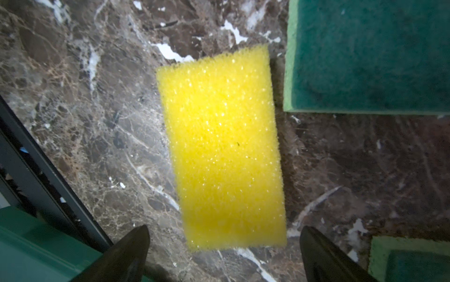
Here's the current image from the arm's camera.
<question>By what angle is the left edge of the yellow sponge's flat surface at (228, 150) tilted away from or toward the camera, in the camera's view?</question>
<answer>4 degrees away</answer>
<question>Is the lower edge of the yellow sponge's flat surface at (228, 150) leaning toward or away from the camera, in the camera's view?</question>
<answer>away</answer>
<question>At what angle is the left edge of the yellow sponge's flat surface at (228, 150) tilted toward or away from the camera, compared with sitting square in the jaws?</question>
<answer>7 degrees away</answer>
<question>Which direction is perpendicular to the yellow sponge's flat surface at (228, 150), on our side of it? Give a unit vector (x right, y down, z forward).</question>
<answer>[-0.10, 0.09, -0.99]</answer>
